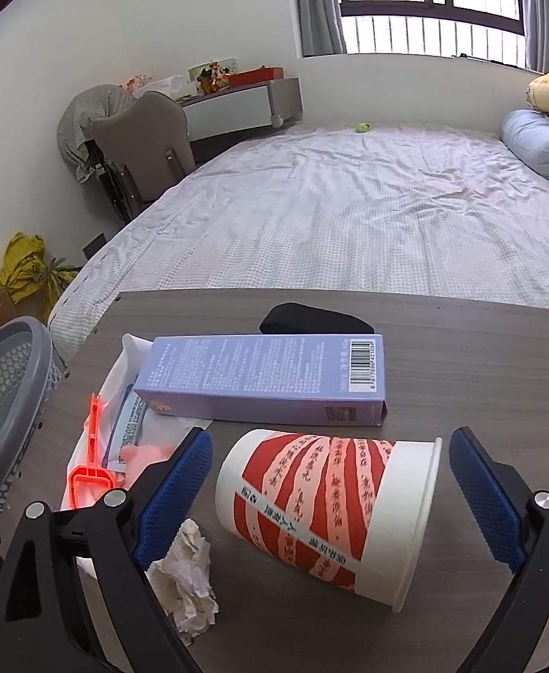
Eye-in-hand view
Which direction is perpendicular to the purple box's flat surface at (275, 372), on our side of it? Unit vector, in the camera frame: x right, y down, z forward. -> [-0.21, -0.64, -0.74]
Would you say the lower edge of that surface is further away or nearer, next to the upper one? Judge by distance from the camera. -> nearer
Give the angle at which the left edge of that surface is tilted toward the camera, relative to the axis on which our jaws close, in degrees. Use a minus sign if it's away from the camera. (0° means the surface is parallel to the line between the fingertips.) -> -5
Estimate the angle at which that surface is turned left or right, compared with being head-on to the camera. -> 15° left
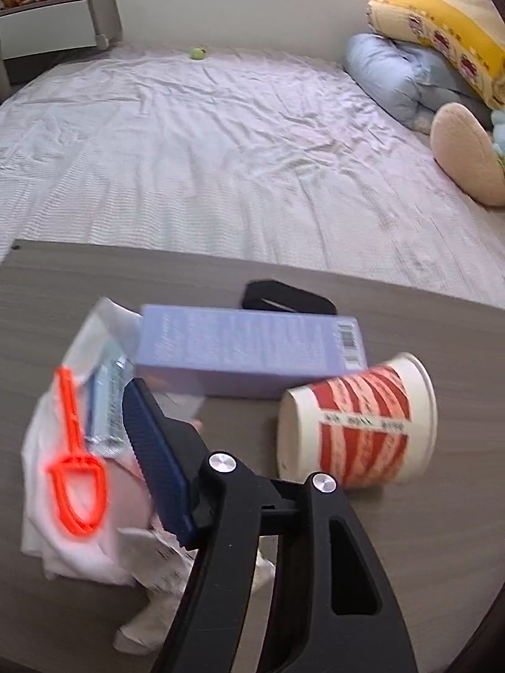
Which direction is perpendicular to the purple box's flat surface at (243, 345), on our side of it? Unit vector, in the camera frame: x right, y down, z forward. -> [0.23, -0.55, -0.80]
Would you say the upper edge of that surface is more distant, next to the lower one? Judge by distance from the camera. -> yes
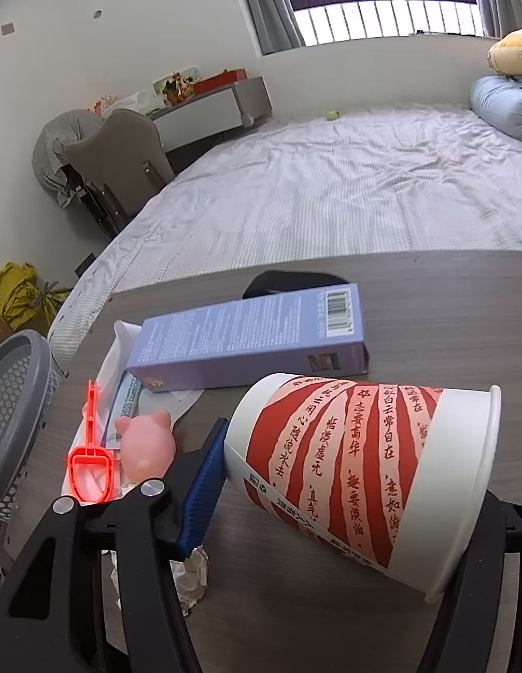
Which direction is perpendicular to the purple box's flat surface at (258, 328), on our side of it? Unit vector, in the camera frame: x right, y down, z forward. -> [-0.32, -0.61, -0.72]
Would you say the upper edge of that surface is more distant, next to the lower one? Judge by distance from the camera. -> yes
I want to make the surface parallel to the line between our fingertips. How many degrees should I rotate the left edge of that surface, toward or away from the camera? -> turn it 12° toward the camera
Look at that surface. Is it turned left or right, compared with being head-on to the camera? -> left
